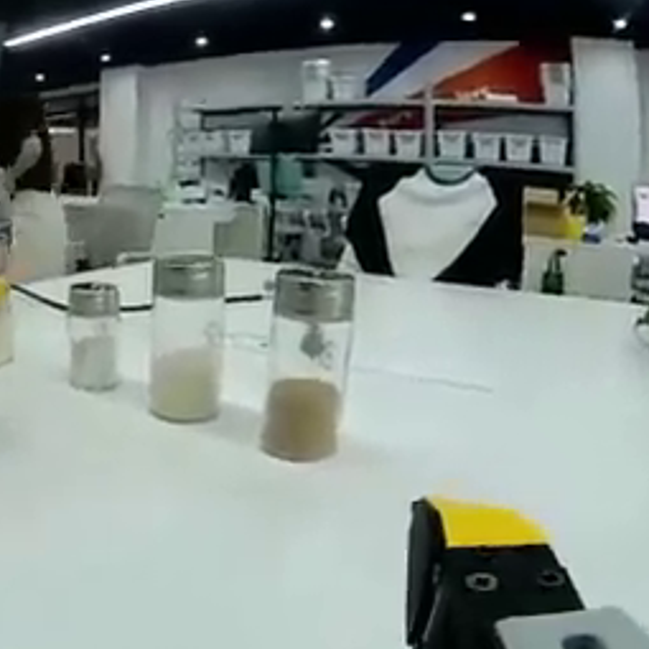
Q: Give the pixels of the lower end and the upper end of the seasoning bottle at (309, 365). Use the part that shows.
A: (298, 461) and (316, 269)
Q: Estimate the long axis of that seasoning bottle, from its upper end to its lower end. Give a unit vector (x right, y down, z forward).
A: (-0.07, 0.97, 0.23)
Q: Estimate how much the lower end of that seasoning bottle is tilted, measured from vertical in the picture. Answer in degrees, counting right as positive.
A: -5
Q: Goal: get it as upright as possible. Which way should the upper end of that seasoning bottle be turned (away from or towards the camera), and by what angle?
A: 0 degrees
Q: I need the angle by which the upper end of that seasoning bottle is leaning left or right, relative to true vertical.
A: 0 degrees
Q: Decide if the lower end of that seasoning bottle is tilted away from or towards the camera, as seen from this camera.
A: away
